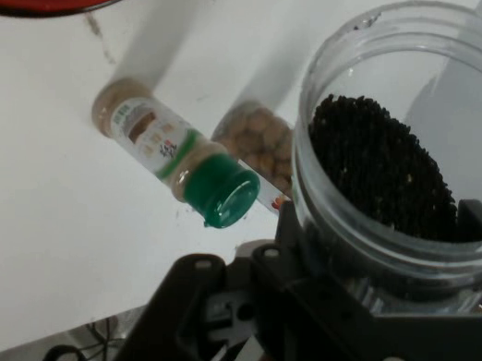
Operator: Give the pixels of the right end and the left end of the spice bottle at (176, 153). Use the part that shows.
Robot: (245, 212) and (102, 91)
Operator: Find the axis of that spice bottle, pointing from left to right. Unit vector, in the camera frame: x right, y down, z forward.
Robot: x=0.70, y=0.58, z=-0.42
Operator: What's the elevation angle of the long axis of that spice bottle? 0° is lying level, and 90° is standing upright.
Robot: 88 degrees
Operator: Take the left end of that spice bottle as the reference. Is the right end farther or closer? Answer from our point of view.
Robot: Closer
